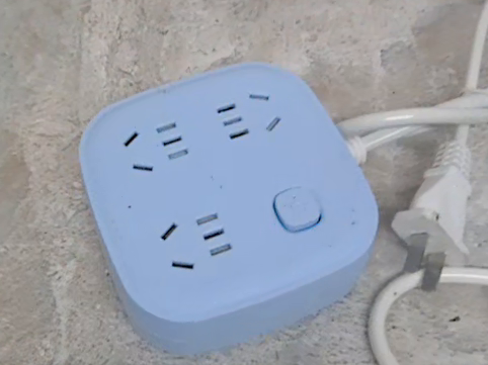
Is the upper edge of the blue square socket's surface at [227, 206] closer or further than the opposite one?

Further

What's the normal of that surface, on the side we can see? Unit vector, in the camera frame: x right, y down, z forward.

[0.05, -0.58, -0.81]

